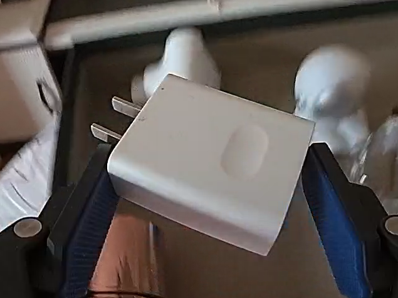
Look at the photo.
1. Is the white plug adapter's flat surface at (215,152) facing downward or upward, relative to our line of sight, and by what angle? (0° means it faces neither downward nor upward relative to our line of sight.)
32 degrees up
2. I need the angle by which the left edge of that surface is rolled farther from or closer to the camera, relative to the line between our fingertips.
0 degrees
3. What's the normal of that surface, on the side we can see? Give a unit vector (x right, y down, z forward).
[0.00, -0.54, -0.84]
